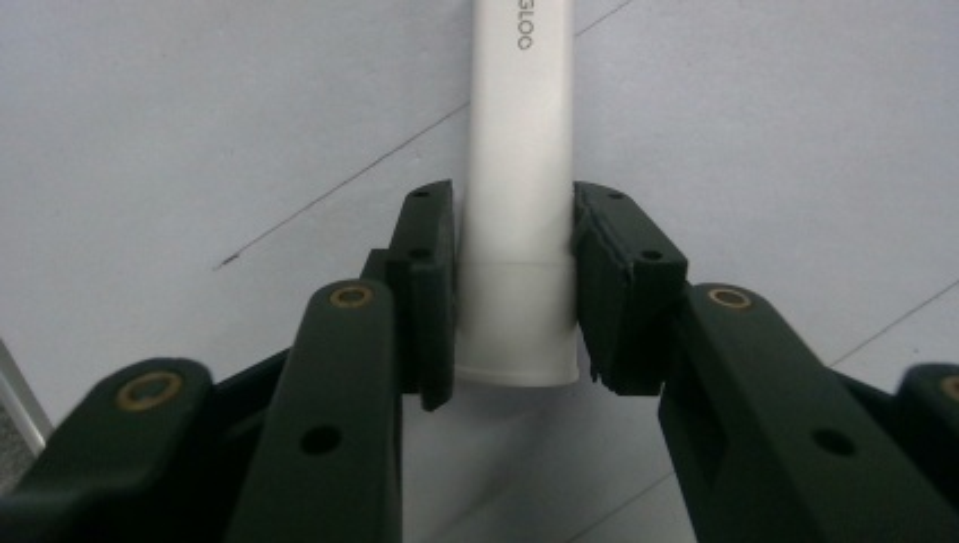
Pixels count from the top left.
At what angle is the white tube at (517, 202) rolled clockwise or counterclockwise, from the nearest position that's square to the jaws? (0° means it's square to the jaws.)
2 degrees clockwise

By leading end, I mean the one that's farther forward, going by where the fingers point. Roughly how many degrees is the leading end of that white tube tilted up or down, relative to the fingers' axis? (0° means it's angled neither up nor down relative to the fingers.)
74 degrees up

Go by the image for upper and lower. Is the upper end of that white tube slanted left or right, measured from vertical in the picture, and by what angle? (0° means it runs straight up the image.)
2 degrees right

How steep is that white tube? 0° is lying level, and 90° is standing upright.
3 degrees

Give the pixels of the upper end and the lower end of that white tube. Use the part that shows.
(524, 0) and (511, 385)

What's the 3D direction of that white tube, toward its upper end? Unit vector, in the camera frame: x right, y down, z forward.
x=0.03, y=-1.00, z=-0.03

